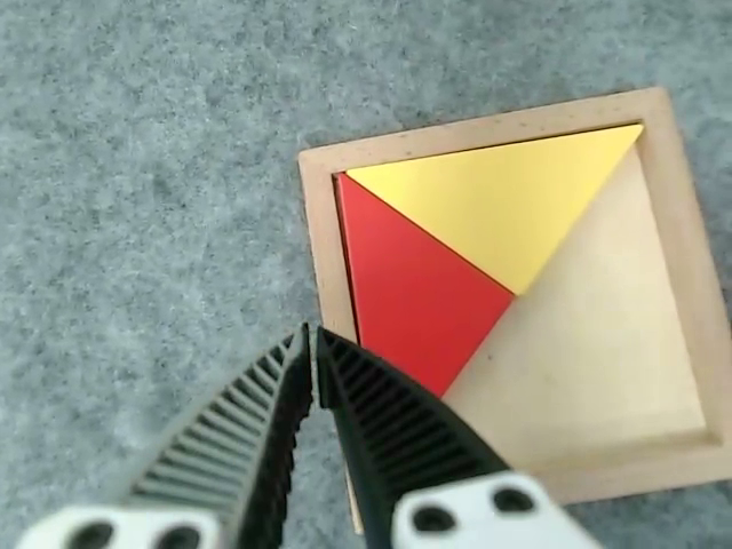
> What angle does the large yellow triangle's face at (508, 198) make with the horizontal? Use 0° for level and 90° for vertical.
0°
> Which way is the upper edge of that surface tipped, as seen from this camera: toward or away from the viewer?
away
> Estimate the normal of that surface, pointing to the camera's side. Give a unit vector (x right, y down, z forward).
x=-0.05, y=-0.15, z=-0.99
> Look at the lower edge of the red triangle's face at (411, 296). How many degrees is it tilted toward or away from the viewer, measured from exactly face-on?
6° toward
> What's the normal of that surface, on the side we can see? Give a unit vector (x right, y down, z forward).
x=-0.06, y=-0.14, z=-0.99
